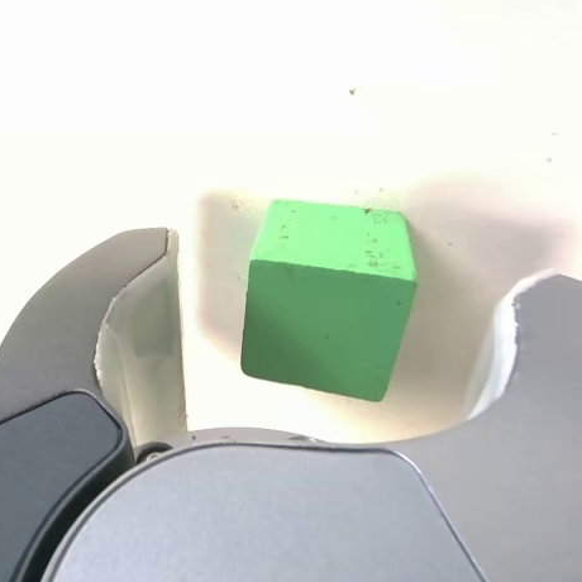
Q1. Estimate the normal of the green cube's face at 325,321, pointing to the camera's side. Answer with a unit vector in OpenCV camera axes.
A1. (-0.08, 0.42, -0.90)

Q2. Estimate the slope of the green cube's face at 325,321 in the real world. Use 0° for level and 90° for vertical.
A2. 6 degrees

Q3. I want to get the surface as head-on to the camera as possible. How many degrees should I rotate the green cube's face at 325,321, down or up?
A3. Turn it 28 degrees up

